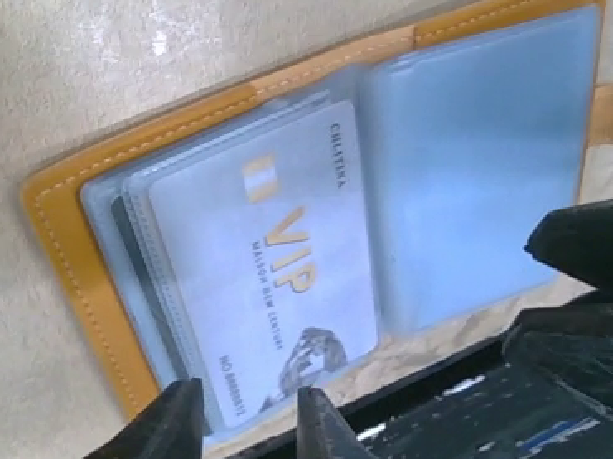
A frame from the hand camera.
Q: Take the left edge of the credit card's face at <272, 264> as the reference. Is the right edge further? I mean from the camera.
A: Yes.
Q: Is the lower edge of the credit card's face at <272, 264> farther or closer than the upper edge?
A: Farther.
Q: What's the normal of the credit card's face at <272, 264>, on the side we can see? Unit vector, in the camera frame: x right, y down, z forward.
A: (0.51, 0.46, -0.73)
